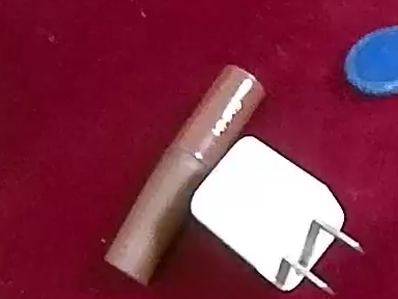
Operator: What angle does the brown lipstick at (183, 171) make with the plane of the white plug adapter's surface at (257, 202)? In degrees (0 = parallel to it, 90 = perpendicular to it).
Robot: 7 degrees.
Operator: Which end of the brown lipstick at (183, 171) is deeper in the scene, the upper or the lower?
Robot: Upper.
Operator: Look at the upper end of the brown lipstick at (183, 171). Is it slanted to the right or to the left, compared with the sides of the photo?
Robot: Right.
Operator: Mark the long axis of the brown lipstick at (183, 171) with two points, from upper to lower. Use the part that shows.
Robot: (249, 73) and (123, 274)
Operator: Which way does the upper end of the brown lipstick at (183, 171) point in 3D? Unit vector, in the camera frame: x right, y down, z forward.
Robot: (0.54, -0.81, 0.23)
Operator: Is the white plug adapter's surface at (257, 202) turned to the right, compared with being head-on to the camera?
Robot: No.
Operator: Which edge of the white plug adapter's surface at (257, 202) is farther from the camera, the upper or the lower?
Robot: Upper.
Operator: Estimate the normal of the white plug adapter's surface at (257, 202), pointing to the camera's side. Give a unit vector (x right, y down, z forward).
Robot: (-0.44, -0.38, -0.81)
